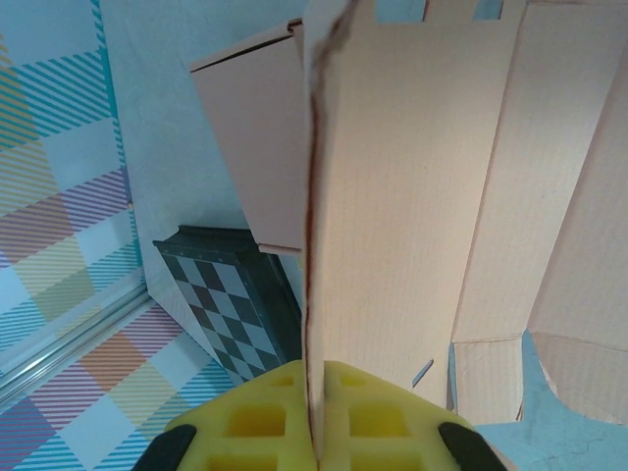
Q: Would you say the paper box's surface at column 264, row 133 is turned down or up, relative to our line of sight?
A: Down.
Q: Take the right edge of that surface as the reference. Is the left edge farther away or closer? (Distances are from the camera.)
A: Farther away.
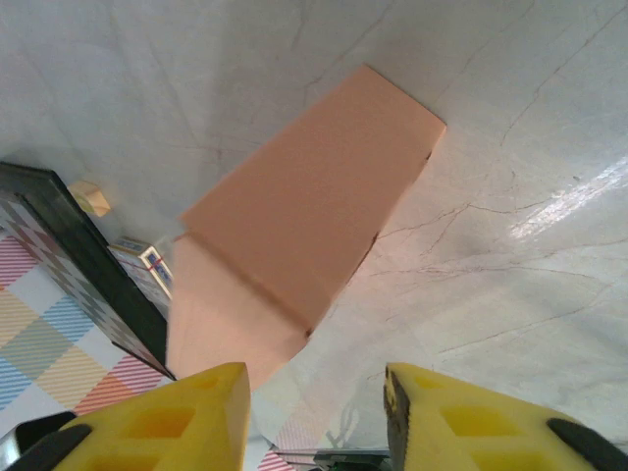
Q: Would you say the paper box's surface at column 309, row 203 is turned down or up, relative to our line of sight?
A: Up.
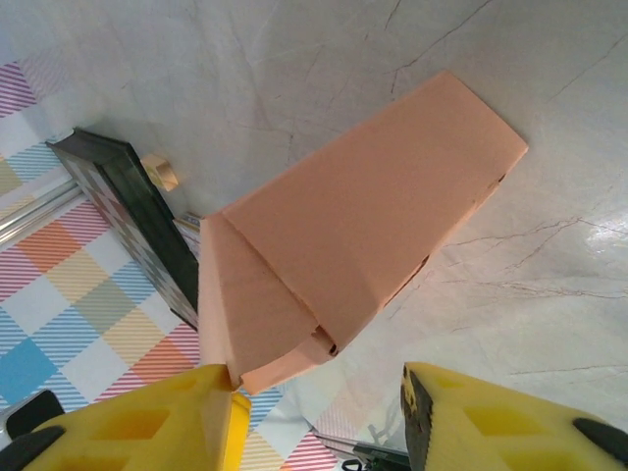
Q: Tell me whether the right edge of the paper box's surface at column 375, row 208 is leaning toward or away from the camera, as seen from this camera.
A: Away.
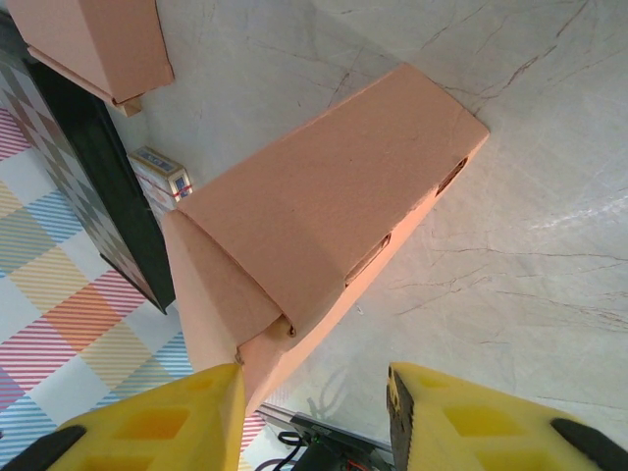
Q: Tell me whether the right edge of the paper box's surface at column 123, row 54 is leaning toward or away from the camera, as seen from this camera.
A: Away.
